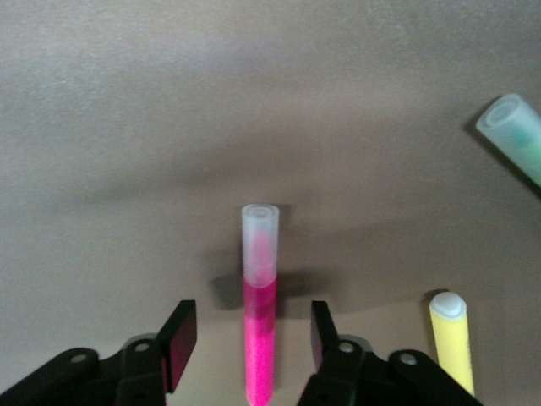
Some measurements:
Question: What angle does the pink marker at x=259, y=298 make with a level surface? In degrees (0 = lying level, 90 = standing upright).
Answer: 2°

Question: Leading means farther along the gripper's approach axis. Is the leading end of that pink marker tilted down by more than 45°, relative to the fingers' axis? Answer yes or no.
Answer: Yes

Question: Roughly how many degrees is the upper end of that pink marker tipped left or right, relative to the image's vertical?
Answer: 1° right

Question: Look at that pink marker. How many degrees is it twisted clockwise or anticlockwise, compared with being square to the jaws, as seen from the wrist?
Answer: 3° clockwise

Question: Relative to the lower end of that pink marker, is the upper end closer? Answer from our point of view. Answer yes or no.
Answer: Yes

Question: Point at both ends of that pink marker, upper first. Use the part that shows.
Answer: x=261, y=205 and x=257, y=405

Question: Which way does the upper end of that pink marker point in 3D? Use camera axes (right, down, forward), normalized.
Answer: x=0.03, y=-0.91, z=-0.42

